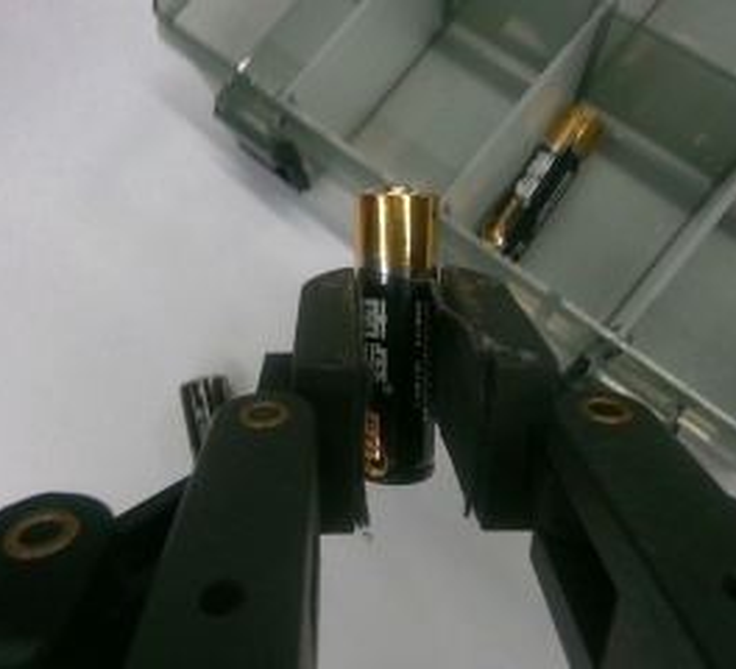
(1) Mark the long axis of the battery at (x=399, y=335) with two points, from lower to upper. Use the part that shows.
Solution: (x=403, y=483) and (x=395, y=187)
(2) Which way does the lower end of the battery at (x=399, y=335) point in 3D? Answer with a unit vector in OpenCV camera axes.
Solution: x=0.03, y=0.99, z=0.15
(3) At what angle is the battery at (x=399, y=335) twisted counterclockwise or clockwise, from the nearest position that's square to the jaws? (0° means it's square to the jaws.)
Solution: Counterclockwise by 3°
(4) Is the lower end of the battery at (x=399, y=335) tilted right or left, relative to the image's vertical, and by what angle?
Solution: Right by 2°
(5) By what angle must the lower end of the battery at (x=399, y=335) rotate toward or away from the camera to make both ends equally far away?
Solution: Turn it toward the camera by 9°
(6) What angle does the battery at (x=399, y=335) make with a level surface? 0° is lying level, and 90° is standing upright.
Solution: 18°
